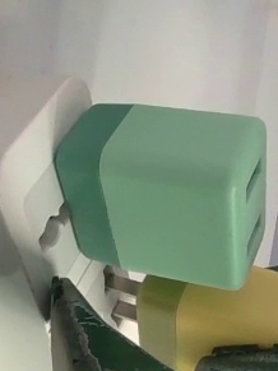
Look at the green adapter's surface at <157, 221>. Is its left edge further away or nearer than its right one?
further away
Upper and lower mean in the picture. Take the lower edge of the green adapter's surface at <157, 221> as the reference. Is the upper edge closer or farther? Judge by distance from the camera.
closer
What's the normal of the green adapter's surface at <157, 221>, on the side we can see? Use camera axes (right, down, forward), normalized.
x=-0.35, y=0.58, z=-0.73
